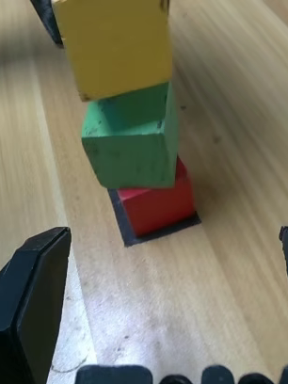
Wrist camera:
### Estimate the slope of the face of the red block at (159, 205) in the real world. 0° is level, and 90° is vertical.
84 deg

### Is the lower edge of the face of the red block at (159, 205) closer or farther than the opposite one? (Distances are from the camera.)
Farther

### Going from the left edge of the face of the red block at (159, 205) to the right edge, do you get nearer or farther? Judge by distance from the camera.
Farther

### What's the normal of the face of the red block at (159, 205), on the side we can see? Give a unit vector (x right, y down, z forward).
(0.28, 0.66, -0.70)

